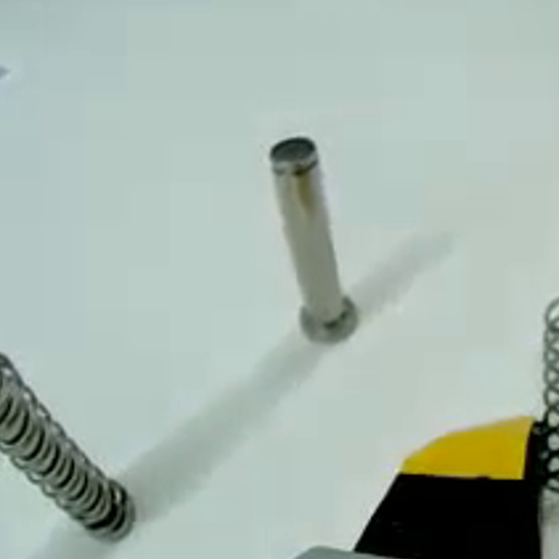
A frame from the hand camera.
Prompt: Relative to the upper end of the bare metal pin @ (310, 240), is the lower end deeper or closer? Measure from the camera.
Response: deeper

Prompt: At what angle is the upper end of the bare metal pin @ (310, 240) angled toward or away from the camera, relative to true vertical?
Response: 1° toward

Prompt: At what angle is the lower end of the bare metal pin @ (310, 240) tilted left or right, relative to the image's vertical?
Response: 12° right

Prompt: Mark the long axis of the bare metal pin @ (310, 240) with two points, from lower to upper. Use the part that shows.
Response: (334, 341) and (291, 138)

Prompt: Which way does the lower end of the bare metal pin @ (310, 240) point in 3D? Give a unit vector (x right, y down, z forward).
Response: (0.20, 0.69, 0.69)

